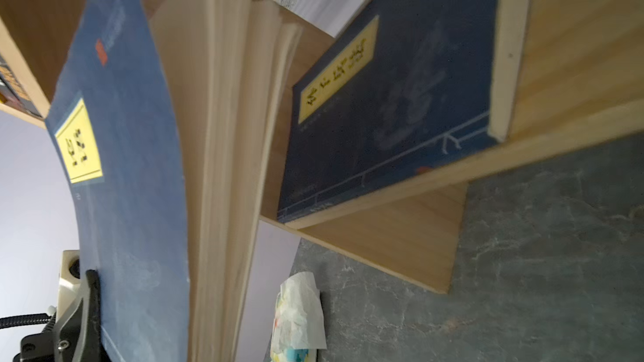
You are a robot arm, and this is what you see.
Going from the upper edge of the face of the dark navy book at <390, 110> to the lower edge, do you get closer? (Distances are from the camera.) Yes.
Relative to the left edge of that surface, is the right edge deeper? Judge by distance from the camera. No.
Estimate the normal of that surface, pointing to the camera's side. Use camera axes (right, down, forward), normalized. (-0.83, -0.31, -0.46)
